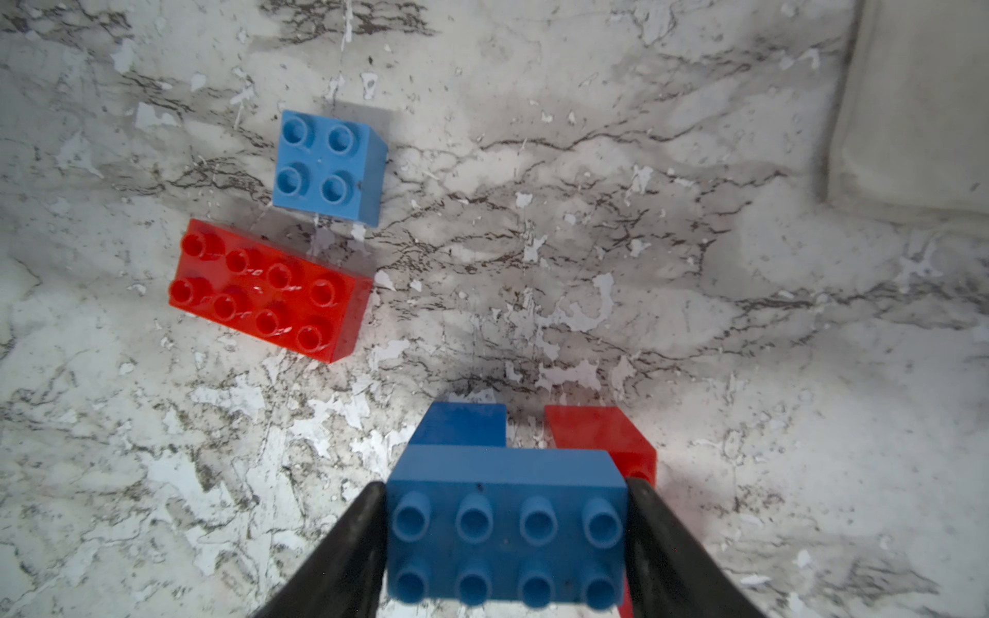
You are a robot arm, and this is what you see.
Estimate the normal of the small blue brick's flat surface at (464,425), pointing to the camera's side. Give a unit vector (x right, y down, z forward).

(0.05, -0.99, -0.10)

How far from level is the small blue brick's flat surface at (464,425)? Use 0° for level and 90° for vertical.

88 degrees

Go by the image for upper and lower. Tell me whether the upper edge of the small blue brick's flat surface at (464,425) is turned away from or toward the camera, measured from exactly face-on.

away from the camera

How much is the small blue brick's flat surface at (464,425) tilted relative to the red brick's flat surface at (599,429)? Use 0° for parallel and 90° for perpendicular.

2 degrees

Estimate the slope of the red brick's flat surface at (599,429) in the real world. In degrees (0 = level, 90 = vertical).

88 degrees

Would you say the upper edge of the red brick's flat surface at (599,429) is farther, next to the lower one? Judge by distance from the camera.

yes

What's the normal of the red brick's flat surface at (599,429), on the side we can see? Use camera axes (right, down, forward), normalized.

(0.01, -0.99, -0.11)

